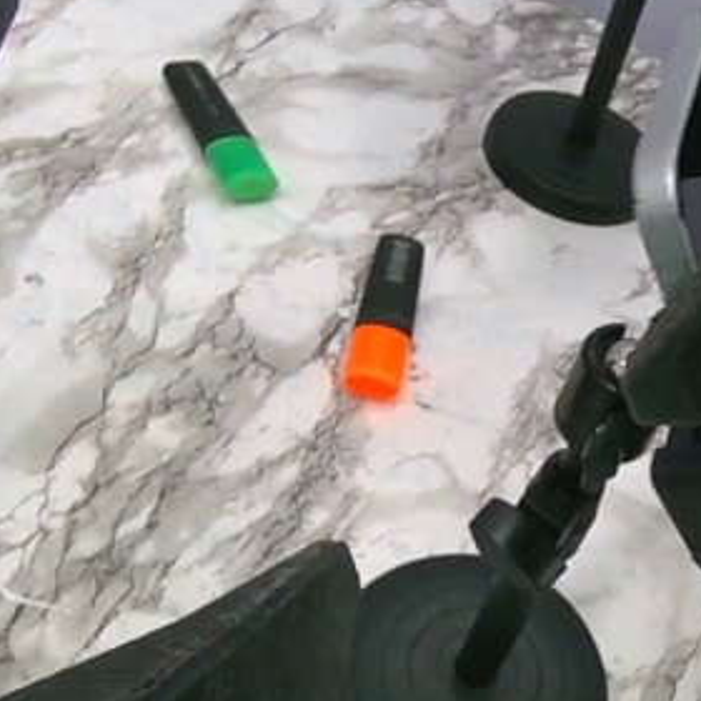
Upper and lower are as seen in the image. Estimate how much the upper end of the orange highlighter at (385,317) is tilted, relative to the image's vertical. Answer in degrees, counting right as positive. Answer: 12
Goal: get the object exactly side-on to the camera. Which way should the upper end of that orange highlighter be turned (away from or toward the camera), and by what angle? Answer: Turn it toward the camera by 46 deg.
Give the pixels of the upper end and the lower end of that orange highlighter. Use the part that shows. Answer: (401,236) and (368,398)
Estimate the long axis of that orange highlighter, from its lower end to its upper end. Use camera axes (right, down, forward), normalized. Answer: x=0.16, y=-0.70, z=0.69
